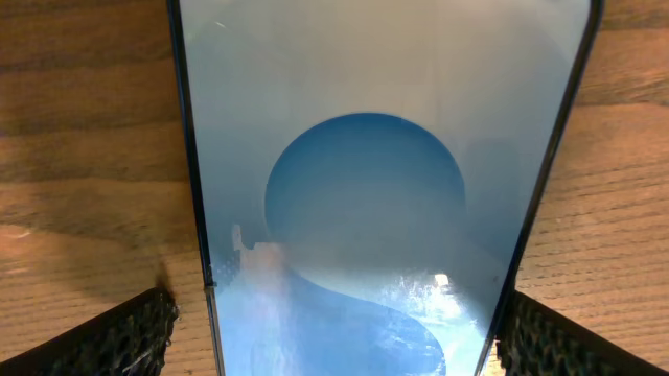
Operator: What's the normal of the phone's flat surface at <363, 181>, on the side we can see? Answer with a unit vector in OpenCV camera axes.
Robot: x=-0.01, y=0.39, z=-0.92
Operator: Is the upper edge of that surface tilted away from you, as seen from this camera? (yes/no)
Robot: no
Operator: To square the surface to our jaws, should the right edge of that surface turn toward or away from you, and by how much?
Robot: 0 degrees
